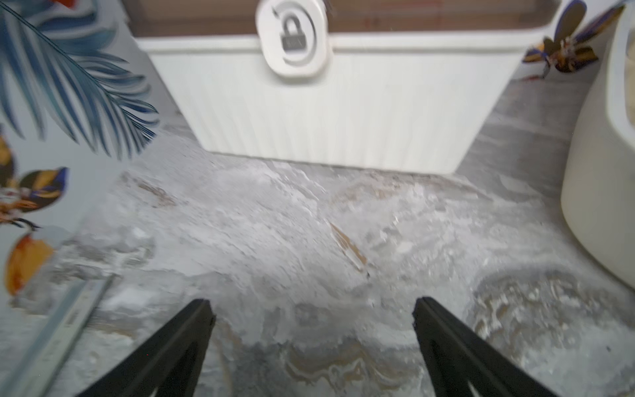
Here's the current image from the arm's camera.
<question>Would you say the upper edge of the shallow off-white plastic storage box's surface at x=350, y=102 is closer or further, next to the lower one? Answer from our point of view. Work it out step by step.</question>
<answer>Normal (right, down, forward): [-0.21, 0.81, -0.55]
Result: Closer.</answer>
